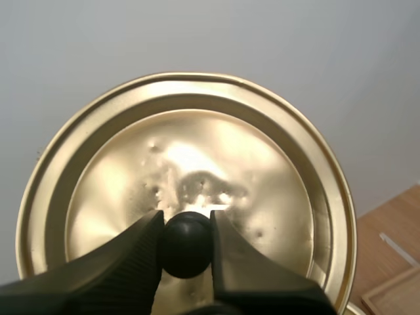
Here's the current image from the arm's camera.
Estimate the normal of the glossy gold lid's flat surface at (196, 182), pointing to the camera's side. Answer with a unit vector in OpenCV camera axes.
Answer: (-0.01, -0.10, -0.99)
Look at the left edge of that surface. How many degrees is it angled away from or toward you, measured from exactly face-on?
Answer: 3° away.
